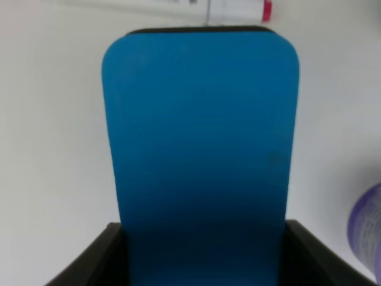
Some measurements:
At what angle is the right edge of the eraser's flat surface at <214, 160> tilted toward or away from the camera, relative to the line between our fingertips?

Away from the camera by 1°.

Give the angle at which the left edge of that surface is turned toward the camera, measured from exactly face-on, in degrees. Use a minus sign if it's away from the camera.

4

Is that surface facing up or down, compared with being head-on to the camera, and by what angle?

Down by 20°.

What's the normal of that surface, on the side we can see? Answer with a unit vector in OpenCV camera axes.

x=0.01, y=0.30, z=-0.95

